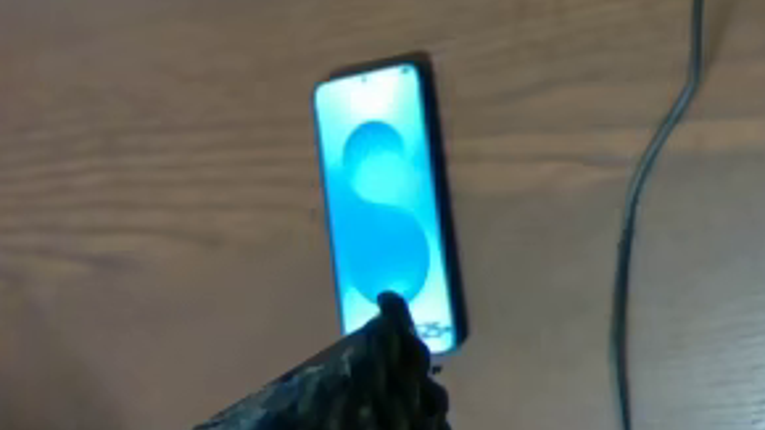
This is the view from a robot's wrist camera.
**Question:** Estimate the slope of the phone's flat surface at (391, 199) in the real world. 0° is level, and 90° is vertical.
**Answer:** 1 deg

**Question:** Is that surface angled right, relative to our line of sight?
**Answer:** no

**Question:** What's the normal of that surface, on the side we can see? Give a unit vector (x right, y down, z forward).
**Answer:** [-0.67, 0.12, -0.73]

